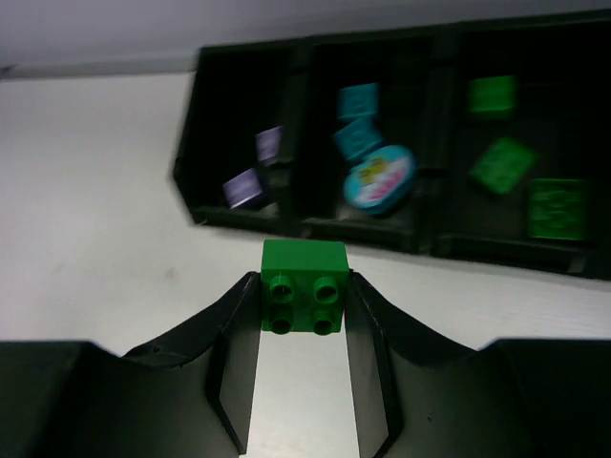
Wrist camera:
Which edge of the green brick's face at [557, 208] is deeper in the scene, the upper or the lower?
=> upper
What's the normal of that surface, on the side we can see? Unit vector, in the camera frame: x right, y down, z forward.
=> (-0.44, -0.23, -0.87)
